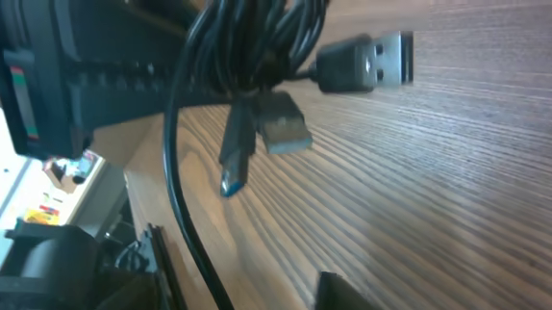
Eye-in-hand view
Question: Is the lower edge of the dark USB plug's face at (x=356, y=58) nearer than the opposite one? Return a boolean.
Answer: False

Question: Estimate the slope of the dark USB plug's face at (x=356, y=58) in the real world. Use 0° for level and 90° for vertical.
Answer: 44 degrees.

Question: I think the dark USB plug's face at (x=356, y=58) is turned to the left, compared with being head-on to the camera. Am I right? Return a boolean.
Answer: True

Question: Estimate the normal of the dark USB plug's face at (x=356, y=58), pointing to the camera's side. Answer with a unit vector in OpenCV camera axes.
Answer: [-0.83, 0.29, -0.48]

